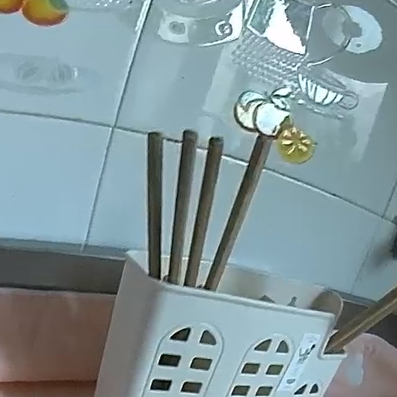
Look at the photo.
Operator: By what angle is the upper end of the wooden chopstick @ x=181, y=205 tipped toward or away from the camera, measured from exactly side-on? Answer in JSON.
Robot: {"direction": "toward", "degrees": 38}
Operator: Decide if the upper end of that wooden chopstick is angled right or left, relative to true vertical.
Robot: Left.
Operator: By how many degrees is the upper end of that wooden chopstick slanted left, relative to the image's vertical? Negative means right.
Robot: -7
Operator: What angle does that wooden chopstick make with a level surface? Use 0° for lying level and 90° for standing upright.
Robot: 60°.
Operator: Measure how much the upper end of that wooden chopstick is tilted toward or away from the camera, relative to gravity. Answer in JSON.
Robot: {"direction": "toward", "degrees": 29}
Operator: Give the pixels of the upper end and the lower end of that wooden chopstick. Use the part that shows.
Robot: x=190, y=129 and x=172, y=283
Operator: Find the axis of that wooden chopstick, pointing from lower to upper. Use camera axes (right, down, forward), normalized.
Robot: (0.12, -0.80, -0.58)
